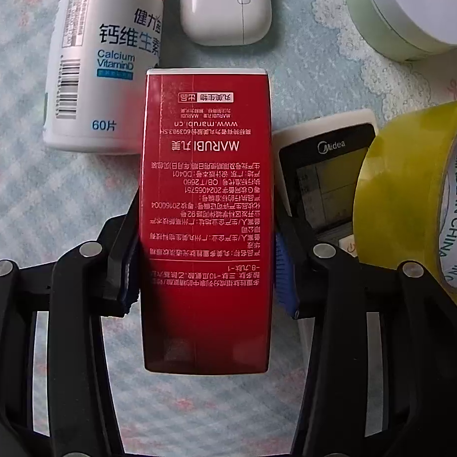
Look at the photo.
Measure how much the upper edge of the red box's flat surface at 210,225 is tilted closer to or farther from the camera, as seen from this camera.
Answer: closer to the camera by 5 degrees
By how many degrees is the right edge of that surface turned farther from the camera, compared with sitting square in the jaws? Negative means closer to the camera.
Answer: -1
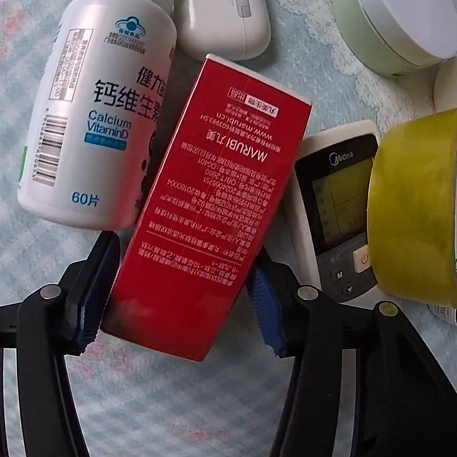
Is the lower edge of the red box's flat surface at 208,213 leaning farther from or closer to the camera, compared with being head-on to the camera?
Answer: farther from the camera
